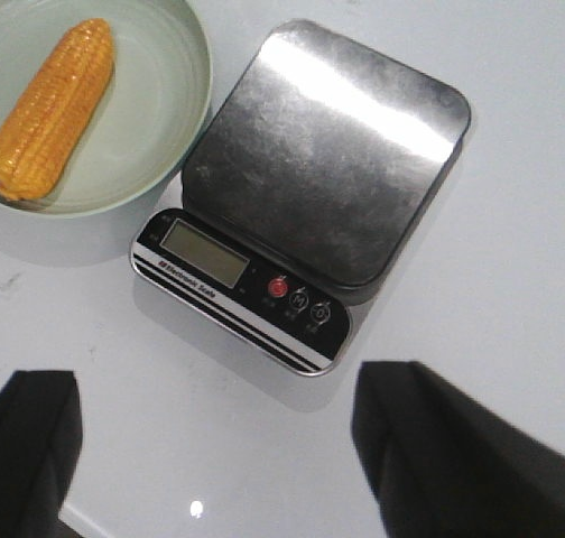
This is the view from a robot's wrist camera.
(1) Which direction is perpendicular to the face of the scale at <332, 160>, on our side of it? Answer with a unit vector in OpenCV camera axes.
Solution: x=0.04, y=-0.21, z=-0.98
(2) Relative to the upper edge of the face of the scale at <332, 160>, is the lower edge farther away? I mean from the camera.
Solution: No
